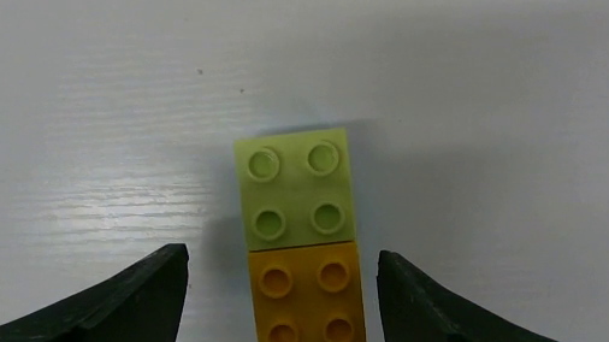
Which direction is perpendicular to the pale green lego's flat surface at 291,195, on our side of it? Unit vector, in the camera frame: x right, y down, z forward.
[0.00, 0.00, -1.00]
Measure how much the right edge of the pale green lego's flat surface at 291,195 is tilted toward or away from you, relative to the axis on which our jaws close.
0 degrees
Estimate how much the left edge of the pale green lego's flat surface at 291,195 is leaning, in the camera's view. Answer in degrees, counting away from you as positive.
1
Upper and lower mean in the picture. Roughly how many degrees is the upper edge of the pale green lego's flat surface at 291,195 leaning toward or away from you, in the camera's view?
toward me by 3 degrees
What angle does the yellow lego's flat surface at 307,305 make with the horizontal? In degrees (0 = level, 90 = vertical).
2 degrees
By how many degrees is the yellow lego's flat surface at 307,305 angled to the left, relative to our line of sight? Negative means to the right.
1
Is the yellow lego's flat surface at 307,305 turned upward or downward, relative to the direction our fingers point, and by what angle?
upward by 43 degrees
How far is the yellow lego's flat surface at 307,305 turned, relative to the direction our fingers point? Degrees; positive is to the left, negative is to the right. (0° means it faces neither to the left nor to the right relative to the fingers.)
2
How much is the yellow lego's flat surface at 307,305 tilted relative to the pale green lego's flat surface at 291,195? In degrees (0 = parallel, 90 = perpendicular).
4 degrees
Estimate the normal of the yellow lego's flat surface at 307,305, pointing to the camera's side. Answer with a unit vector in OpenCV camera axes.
[-0.01, 0.06, -1.00]
